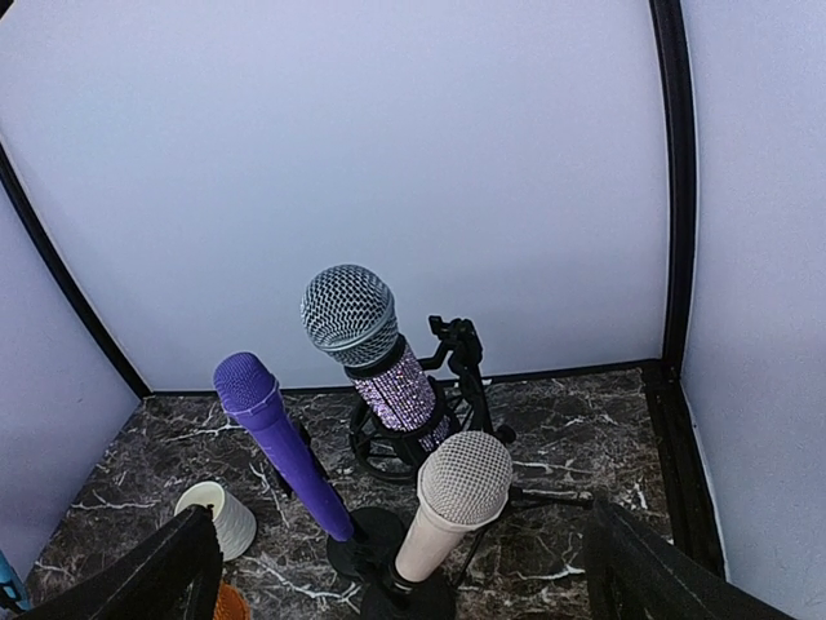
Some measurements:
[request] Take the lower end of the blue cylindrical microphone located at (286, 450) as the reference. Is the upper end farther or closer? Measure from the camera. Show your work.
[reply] Ends: upper (227, 357); lower (350, 538)
Axis, lower to upper (right, down, forward): (-0.27, -0.82, -0.50)
Result: closer
